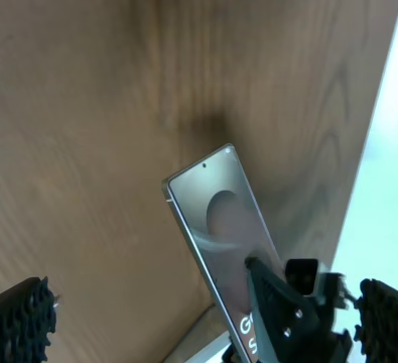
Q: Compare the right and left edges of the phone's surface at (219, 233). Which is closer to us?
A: Left
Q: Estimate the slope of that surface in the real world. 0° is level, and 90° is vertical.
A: 38 deg
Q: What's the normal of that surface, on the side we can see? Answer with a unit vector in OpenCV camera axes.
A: x=0.65, y=-0.12, z=-0.75
